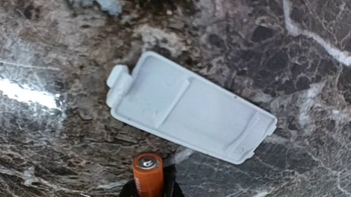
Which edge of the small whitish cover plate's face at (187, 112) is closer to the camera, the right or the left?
the left edge
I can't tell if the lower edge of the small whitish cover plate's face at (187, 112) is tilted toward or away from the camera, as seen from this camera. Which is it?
away from the camera
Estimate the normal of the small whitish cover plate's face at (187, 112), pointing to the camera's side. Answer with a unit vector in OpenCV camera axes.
x=0.17, y=0.49, z=-0.86
